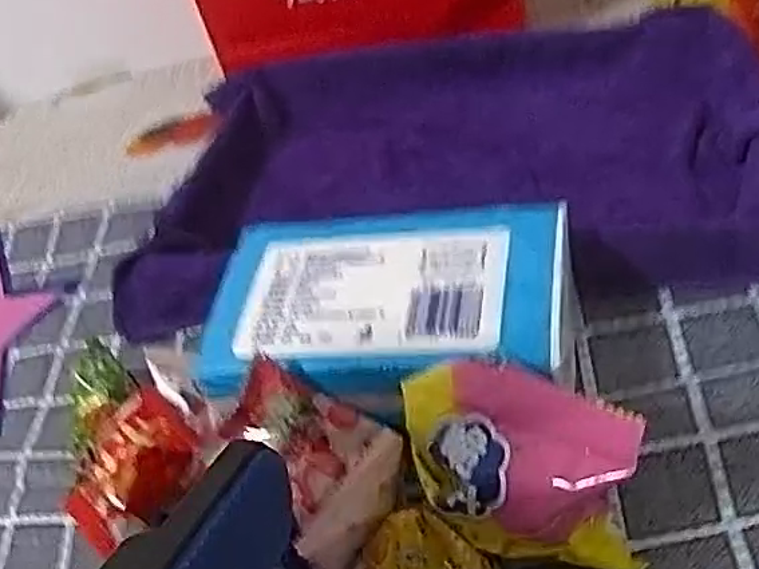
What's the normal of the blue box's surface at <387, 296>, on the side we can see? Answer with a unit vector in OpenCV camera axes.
(-0.29, -0.66, -0.69)
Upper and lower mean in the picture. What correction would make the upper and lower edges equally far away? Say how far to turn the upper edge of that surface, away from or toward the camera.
turn it toward the camera by 43°
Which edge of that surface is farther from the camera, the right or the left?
left
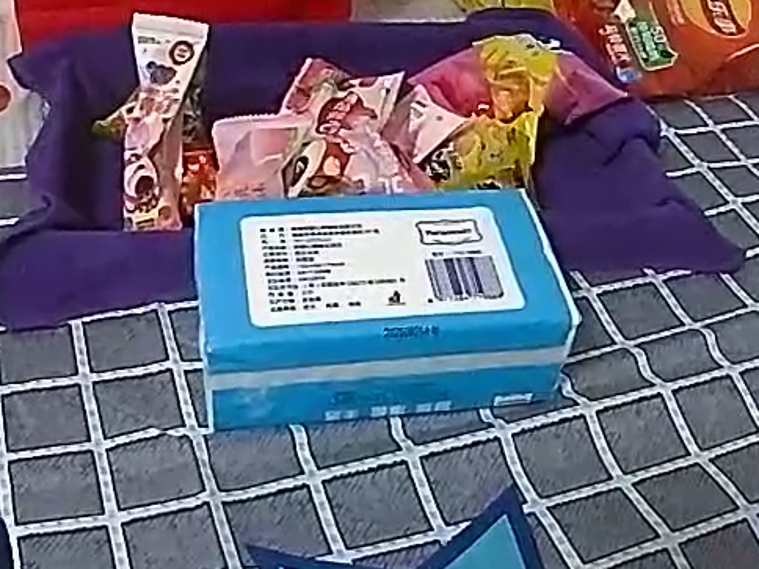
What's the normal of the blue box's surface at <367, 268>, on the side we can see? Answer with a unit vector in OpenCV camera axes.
(0.10, -0.68, -0.72)
